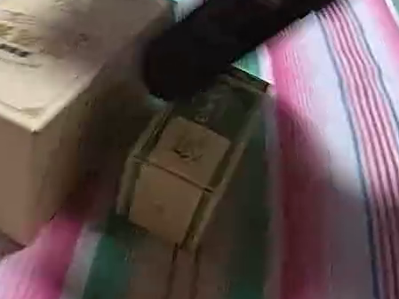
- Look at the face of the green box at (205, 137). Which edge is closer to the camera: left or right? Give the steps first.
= Normal (right, down, forward): [0.26, -0.68, -0.68]
Result: the left edge
